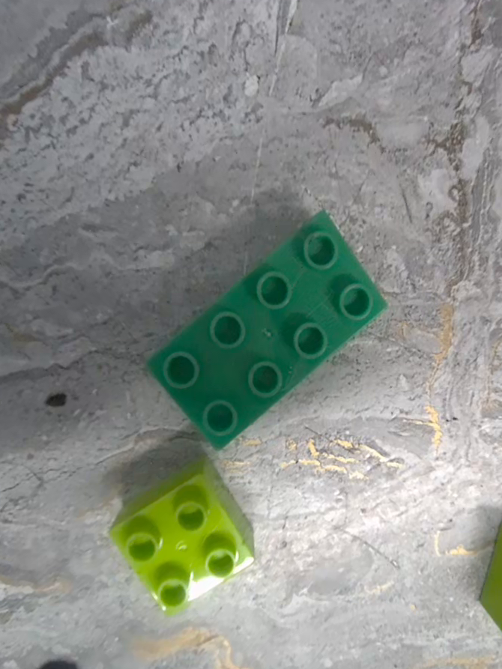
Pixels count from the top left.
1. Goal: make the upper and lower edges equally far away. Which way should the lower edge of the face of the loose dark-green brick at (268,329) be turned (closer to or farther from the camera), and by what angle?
turn it 4° closer to the camera
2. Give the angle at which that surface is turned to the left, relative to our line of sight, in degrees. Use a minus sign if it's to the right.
-2
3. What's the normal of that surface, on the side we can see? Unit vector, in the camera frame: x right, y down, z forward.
(0.00, 0.07, -1.00)
